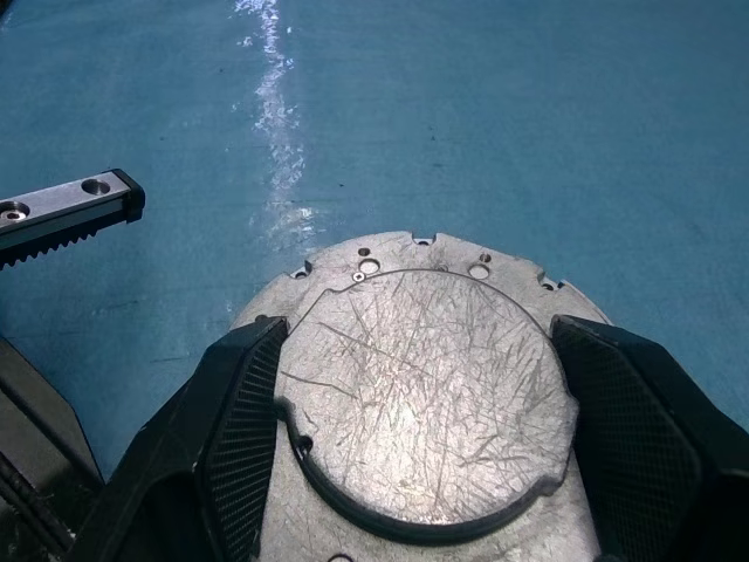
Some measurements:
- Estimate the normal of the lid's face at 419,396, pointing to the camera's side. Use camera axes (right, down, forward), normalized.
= [-0.02, -0.63, -0.77]
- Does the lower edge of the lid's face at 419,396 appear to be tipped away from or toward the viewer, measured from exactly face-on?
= Toward
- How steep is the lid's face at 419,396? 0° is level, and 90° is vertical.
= 7°
